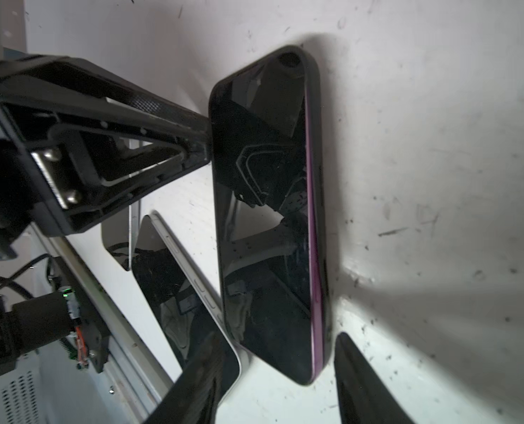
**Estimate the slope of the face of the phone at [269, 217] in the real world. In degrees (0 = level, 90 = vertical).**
3 degrees

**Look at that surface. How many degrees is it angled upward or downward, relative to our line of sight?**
down by 11 degrees

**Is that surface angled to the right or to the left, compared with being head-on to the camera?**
left

